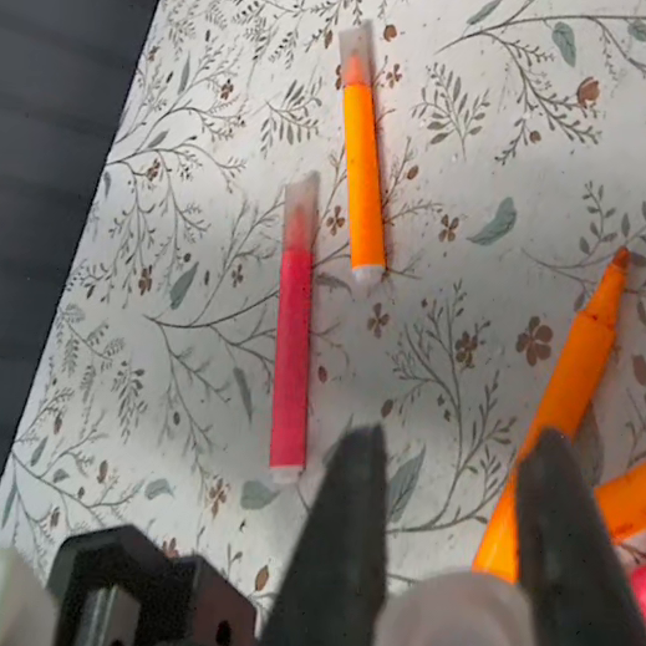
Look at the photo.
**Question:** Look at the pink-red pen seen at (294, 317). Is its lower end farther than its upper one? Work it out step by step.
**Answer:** Ends: lower (285, 478); upper (302, 172)
Axis, upper to lower (right, down, forward): x=-0.01, y=0.97, z=-0.24
Result: Nope.

